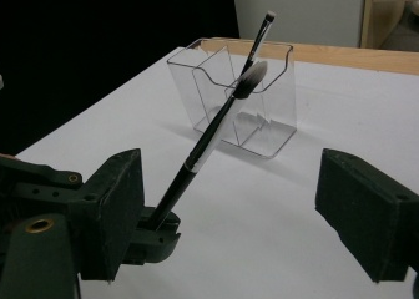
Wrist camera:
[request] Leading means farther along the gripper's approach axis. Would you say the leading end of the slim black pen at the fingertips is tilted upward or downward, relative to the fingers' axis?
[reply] Down
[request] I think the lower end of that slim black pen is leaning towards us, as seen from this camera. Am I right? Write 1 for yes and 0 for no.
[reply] 0
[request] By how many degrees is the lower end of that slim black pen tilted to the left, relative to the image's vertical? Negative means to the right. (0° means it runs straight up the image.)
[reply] 34
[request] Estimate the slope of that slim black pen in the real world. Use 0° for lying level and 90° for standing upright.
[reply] 48°
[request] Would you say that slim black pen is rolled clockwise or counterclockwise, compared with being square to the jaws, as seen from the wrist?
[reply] CW
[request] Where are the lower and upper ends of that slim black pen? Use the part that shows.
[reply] x=149, y=230 and x=263, y=60
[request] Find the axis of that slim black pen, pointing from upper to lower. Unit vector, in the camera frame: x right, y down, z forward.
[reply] [-0.45, 0.66, 0.60]
